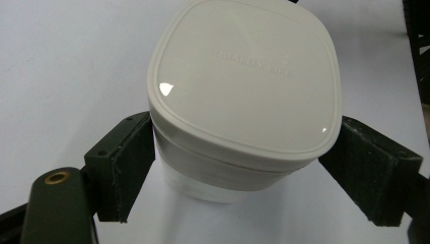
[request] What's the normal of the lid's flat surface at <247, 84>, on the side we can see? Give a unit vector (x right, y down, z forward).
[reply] (0.10, -0.39, -0.92)
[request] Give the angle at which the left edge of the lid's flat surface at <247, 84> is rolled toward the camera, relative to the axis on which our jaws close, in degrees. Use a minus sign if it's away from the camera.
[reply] 6
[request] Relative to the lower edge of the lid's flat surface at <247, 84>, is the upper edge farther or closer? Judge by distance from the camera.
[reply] farther
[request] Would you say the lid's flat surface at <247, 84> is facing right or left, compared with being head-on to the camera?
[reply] right
